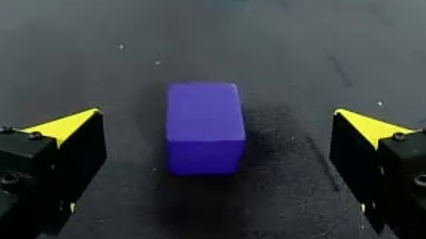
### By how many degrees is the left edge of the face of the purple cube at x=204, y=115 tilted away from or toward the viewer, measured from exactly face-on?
Toward by 4 degrees.

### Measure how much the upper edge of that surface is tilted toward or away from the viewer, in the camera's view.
Away by 36 degrees.

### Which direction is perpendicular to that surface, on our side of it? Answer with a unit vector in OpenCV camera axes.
(0.08, -0.57, -0.82)

